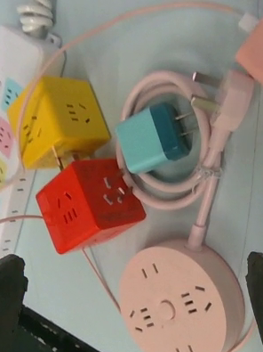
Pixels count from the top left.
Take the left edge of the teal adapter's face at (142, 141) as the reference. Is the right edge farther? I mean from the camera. No
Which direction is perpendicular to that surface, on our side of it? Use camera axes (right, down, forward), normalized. [-0.46, -0.04, -0.89]
